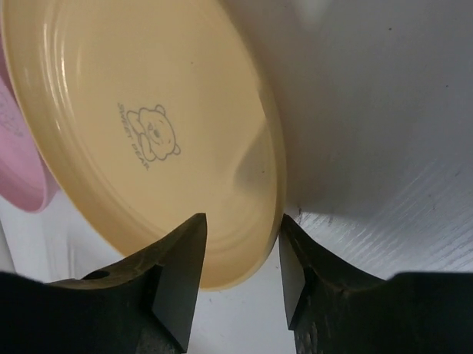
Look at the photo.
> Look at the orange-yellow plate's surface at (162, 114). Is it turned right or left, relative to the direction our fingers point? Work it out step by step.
Normal (right, down, forward): x=-0.55, y=0.42, z=-0.72
Fingers: x=0.04, y=-0.75, z=0.66
Result: left
